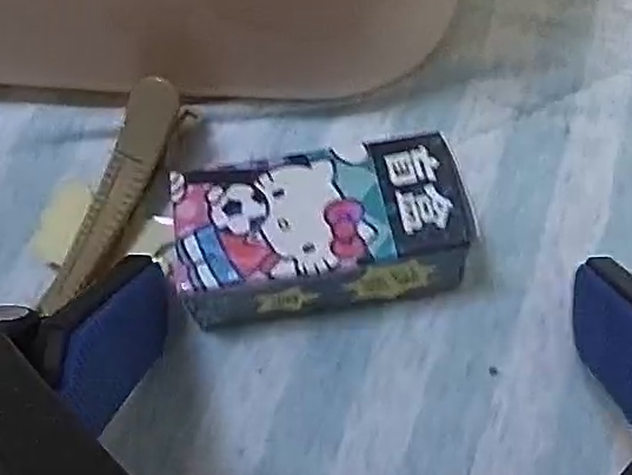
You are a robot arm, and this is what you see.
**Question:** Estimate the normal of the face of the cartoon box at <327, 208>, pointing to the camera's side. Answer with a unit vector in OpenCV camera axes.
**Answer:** (-0.01, -0.36, -0.93)

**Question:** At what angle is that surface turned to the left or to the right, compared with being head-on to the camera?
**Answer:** 0 degrees

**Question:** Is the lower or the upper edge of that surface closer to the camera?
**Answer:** the lower edge

